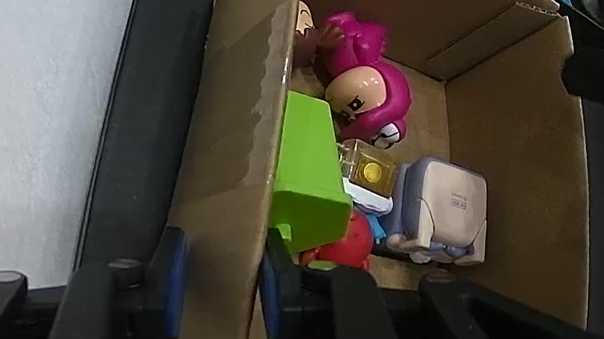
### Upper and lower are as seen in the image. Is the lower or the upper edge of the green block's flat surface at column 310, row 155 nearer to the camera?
lower

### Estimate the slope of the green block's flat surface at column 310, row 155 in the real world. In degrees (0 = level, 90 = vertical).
19 deg

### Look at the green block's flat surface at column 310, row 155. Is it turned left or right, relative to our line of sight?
right

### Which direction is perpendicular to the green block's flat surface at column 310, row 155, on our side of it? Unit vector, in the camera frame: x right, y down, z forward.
(0.50, -0.51, -0.70)

